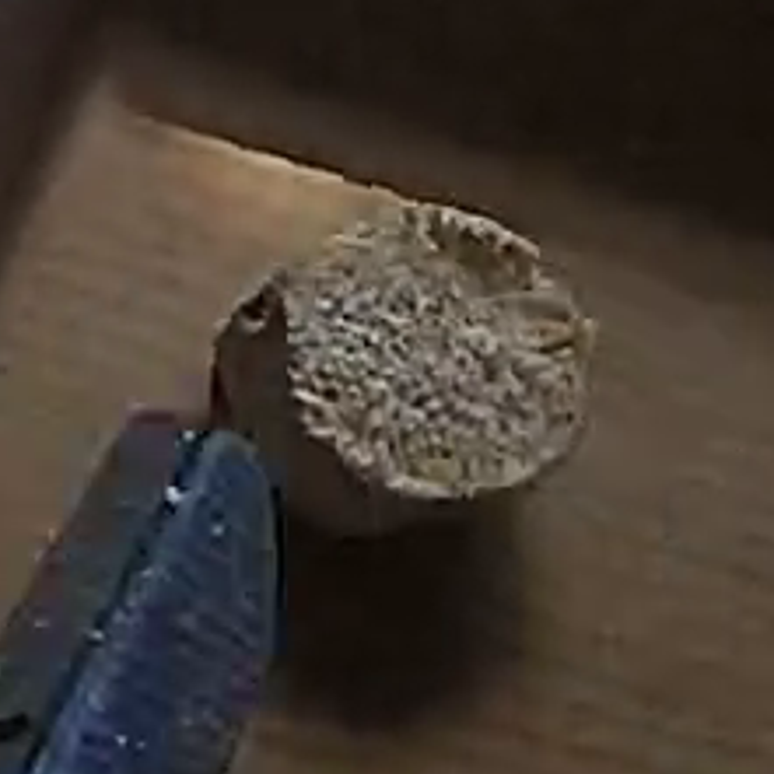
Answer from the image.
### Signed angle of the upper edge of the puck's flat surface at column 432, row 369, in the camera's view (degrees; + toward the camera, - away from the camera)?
-12

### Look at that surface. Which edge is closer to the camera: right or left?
Left.

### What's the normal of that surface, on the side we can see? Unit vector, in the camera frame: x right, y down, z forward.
x=0.32, y=-0.18, z=-0.93

